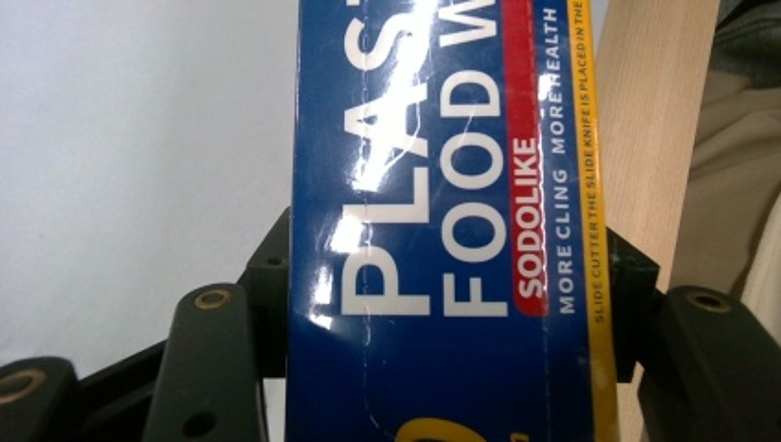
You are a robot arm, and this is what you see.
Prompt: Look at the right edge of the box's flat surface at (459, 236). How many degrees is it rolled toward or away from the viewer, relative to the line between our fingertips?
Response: Toward by 4°

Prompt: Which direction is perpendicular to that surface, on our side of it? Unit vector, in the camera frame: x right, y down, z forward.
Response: [-0.06, -0.16, -0.99]

